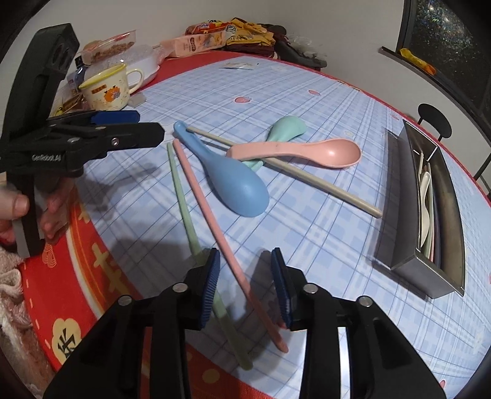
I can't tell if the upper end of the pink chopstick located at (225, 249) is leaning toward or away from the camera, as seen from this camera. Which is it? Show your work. Ends: upper (174, 139); lower (286, 353)
Axis, lower to upper (right, down, forward): [-0.47, -0.74, 0.48]
Result: away
